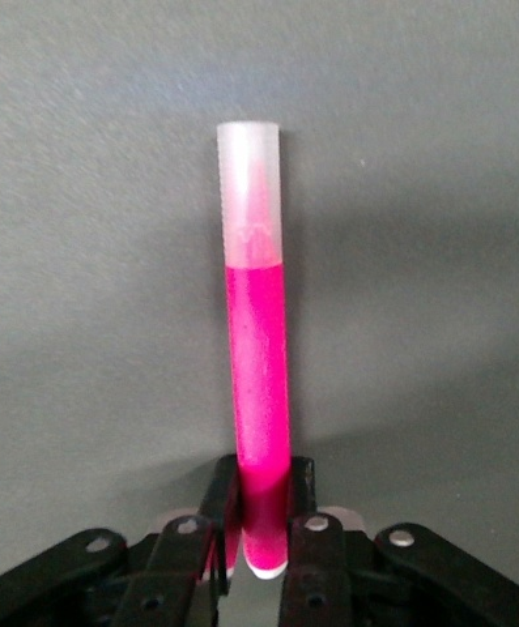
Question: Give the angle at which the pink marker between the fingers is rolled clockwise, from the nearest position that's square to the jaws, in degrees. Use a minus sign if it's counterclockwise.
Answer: 0

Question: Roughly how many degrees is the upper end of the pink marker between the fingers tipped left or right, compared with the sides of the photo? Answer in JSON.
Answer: {"direction": "left", "degrees": 2}

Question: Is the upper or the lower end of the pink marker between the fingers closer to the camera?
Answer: Upper

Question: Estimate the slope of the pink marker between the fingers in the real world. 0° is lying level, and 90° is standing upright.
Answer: 2°

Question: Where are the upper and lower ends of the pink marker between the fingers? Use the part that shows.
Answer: (249, 121) and (268, 578)

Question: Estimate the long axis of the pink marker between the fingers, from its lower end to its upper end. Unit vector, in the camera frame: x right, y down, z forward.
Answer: [-0.04, -0.98, -0.21]

